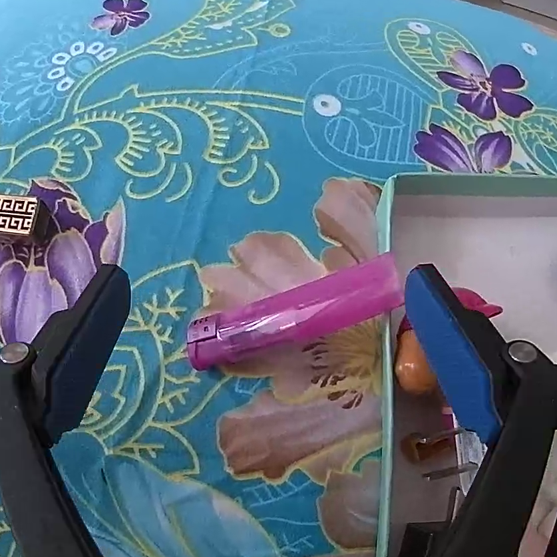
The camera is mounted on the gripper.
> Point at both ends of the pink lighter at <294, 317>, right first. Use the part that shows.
<402, 278> and <184, 348>
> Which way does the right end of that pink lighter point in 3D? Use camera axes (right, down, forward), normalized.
(0.90, -0.32, -0.30)
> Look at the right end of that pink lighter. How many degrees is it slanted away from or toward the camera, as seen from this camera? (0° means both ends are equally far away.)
19 degrees toward the camera
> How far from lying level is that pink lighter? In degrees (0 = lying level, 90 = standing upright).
25 degrees
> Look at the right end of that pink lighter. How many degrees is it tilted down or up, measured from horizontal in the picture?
18 degrees up
